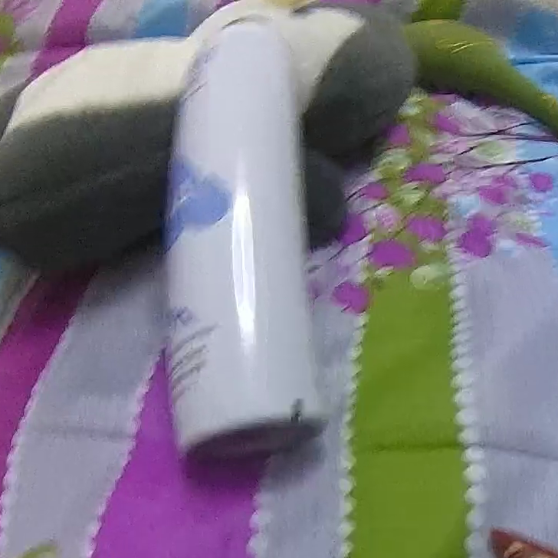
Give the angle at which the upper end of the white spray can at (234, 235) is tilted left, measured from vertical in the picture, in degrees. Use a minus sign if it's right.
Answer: 1
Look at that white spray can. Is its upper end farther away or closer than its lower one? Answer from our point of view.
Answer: Farther away.
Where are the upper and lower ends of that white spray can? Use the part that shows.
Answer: (246, 17) and (257, 454)
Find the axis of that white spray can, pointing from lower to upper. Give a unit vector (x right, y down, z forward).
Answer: (-0.12, -0.87, 0.47)
